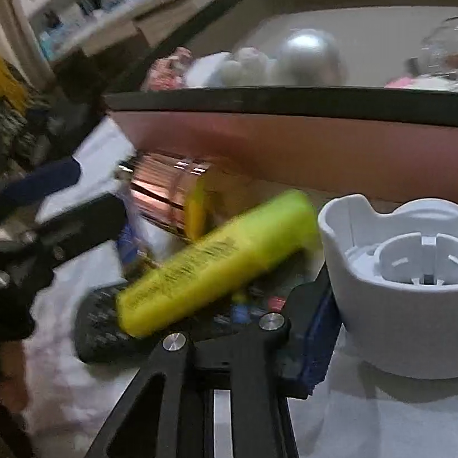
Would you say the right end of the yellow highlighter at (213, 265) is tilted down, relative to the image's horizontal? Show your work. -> Ends: right (313, 207); left (118, 323)
Result: no
